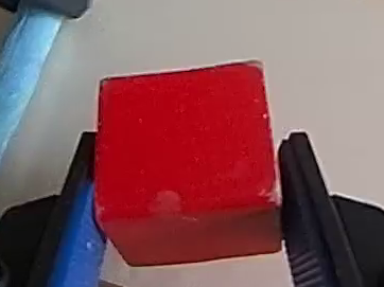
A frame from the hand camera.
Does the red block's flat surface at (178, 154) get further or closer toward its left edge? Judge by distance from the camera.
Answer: further
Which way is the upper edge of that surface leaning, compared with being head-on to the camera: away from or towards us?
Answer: away
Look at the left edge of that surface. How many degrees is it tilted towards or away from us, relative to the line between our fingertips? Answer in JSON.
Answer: {"direction": "away", "degrees": 7}
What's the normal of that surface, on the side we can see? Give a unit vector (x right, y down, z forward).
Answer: [-0.12, -0.43, -0.90]
